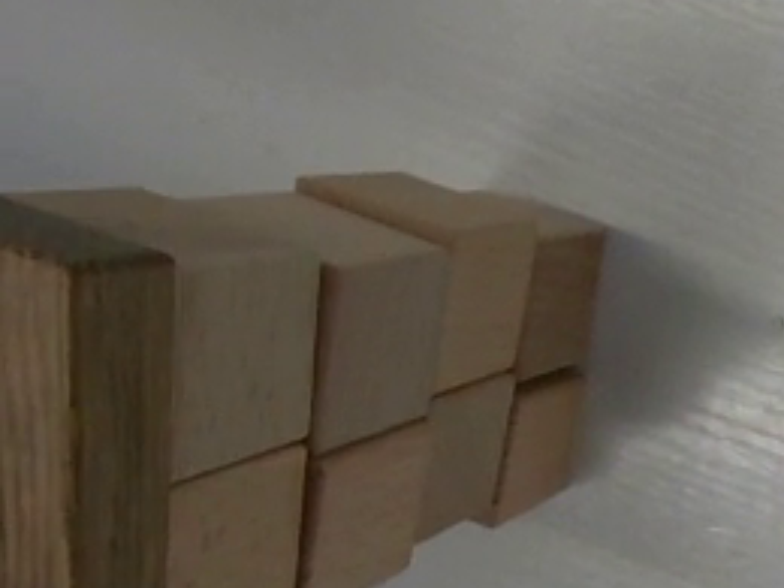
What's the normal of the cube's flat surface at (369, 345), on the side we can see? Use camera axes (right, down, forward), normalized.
[0.82, 0.27, -0.50]

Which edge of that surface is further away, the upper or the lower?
the lower edge

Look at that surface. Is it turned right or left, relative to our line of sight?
right

